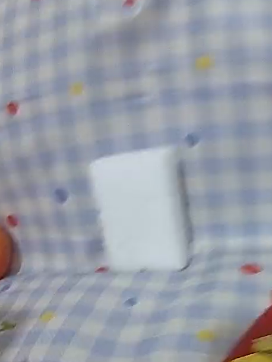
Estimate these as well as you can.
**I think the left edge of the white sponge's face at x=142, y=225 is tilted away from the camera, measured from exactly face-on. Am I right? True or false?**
true

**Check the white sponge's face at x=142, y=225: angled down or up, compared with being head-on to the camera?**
down

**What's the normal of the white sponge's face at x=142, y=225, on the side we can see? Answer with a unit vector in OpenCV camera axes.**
(-0.35, 0.23, -0.91)

